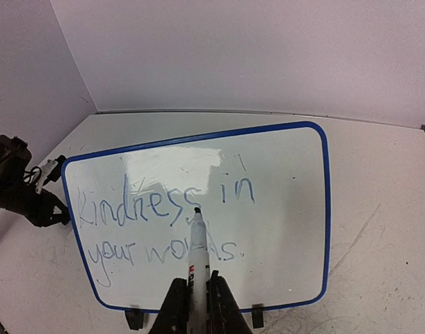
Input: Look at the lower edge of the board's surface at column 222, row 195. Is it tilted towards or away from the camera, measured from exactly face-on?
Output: away from the camera
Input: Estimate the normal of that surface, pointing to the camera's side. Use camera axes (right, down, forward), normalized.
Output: (-0.11, 0.17, -0.98)
